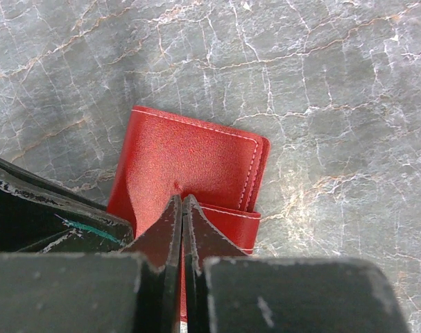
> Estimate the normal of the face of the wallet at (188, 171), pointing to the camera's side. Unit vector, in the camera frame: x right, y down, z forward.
[-0.06, 0.08, -1.00]
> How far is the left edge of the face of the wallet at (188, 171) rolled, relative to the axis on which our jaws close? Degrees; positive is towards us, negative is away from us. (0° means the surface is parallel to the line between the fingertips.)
-8
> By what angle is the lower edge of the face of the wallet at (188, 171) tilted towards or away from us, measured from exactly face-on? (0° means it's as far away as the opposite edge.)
5° away
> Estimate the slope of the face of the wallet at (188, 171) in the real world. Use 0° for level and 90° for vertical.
4°
